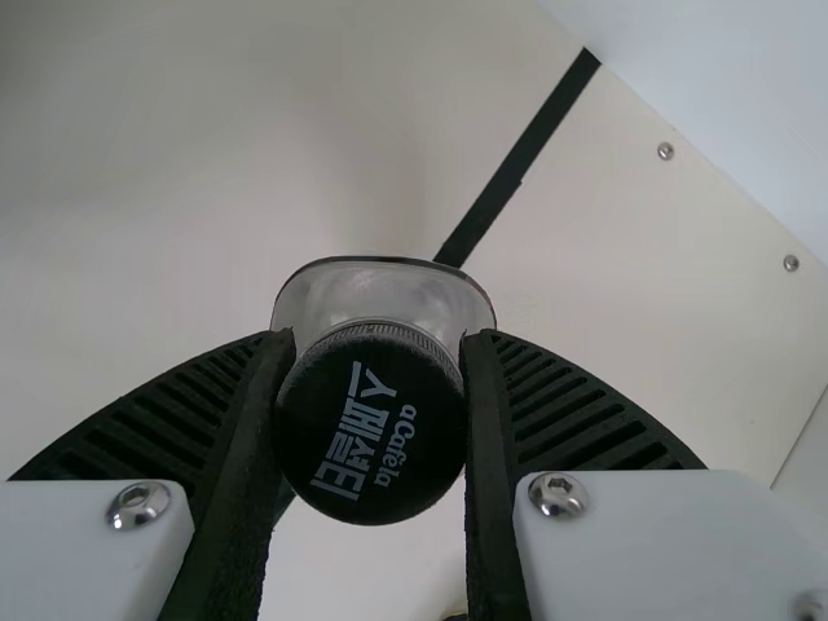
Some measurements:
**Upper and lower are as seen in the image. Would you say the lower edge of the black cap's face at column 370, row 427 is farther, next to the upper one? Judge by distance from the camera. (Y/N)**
Y

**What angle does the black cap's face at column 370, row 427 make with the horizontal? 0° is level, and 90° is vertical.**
14 degrees

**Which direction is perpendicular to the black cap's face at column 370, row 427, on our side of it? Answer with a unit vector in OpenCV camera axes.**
x=0.00, y=0.11, z=-0.99

